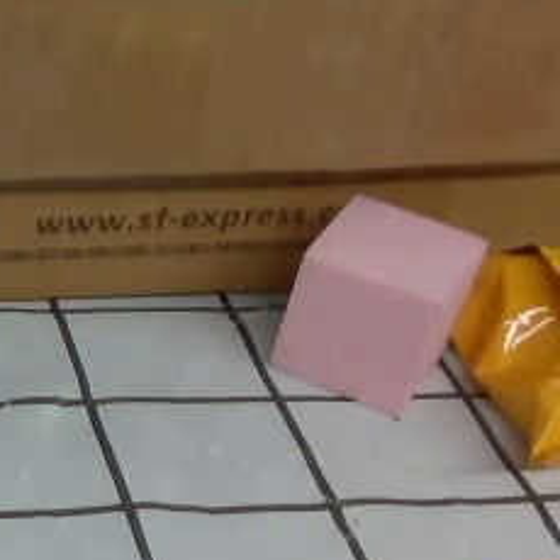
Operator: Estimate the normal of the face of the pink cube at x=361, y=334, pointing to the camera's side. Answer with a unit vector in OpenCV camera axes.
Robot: x=-0.37, y=0.40, z=-0.84
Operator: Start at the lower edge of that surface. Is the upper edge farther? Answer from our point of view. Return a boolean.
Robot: false
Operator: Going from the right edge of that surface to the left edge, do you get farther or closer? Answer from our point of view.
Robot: farther
